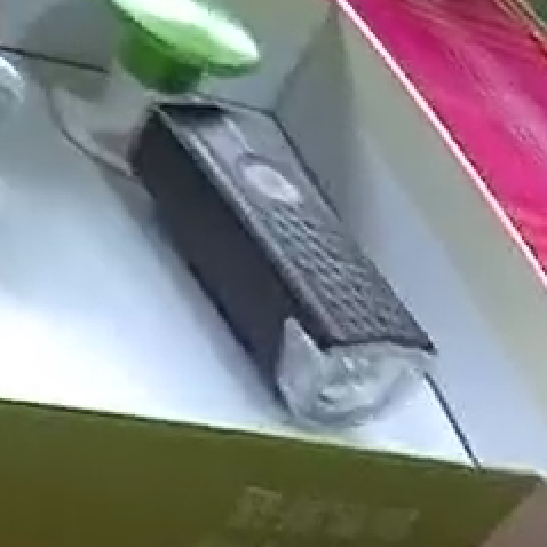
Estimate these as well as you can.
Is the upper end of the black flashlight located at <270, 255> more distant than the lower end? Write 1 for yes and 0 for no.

1

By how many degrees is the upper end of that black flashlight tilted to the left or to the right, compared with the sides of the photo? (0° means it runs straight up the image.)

to the left by 35°

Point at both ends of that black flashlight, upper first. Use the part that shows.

<155, 99> and <378, 416>

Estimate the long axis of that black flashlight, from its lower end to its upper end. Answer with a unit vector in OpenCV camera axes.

(-0.47, -0.68, 0.56)

